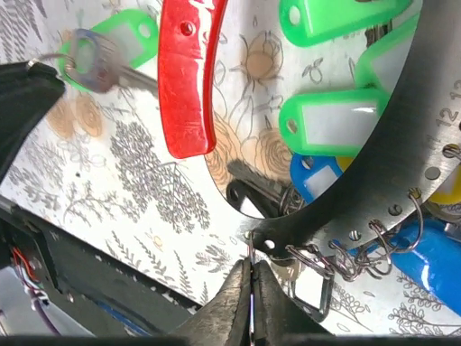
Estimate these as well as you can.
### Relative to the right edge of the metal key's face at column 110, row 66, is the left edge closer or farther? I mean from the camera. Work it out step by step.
Normal (right, down, forward): (-0.62, 0.36, -0.70)
Result: farther

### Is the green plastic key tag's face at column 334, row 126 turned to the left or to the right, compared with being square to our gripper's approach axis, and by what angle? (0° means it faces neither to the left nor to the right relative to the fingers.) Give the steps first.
Normal (right, down, forward): (-0.65, 0.28, -0.71)
Fingers: (0.04, -0.68, 0.73)
Result: 39 degrees left

